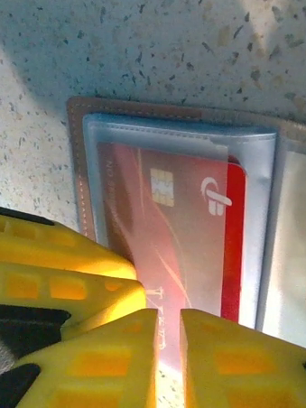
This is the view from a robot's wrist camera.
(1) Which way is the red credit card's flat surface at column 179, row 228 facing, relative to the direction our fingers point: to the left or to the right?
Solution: to the left
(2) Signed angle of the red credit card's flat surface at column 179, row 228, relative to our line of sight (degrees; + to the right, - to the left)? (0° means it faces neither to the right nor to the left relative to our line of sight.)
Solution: -39
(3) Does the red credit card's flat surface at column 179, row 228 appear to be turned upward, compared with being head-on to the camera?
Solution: no
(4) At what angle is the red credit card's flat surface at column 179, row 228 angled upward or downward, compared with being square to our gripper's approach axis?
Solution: 2° upward
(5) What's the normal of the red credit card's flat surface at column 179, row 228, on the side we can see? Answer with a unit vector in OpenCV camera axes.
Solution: [-0.63, 0.35, -0.69]
